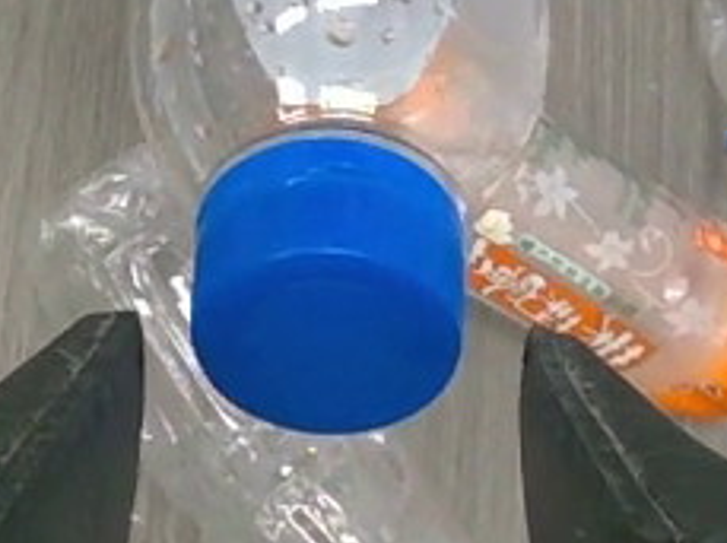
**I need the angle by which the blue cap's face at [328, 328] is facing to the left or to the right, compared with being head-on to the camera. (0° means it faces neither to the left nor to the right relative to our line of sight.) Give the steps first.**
Normal (right, down, forward): [0.02, 0.69, -0.72]
Result: 0 deg

